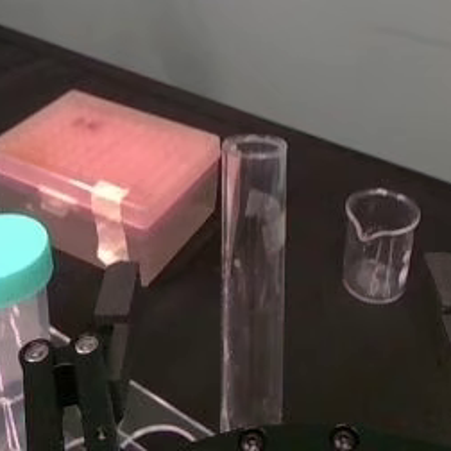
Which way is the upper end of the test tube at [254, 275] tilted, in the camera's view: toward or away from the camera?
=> toward
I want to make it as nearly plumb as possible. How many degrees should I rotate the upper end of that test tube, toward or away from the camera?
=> turn it toward the camera by 16 degrees
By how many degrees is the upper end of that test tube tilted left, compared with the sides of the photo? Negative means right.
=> -1
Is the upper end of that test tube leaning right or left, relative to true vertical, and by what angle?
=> left by 1 degree
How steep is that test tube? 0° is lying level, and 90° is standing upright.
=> 74 degrees
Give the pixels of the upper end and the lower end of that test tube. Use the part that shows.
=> [257, 136] and [251, 431]
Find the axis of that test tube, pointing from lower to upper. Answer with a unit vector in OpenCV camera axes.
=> x=0.01, y=-0.90, z=-0.43
